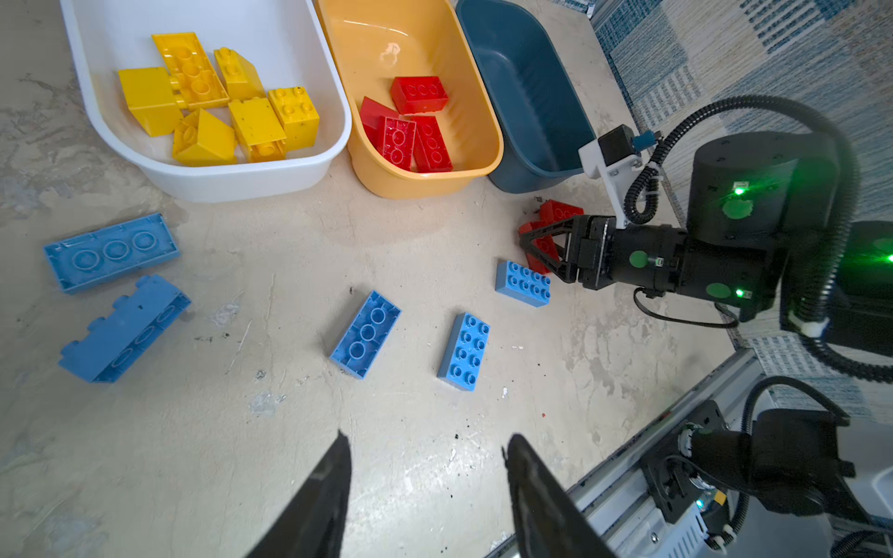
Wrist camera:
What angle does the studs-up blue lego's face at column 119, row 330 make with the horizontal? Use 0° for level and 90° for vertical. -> 3°
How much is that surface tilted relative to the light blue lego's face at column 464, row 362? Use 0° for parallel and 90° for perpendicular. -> 1°
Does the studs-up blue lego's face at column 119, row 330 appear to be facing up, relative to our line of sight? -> yes
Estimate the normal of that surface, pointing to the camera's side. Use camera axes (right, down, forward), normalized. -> [0.42, -0.29, -0.86]
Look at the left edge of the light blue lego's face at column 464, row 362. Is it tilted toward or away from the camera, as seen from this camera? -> toward
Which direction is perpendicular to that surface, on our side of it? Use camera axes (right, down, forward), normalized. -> [0.42, -0.30, -0.86]
